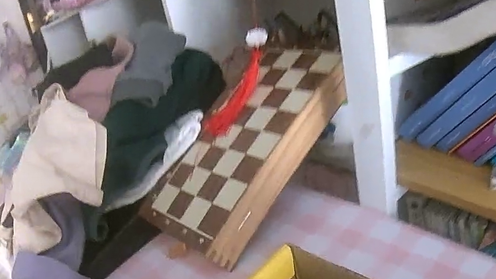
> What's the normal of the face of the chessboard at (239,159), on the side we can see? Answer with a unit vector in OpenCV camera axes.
[-0.52, -0.60, -0.61]
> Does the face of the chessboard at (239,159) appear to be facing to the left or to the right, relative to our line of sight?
To the left.
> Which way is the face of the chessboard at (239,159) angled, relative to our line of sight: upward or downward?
Upward.
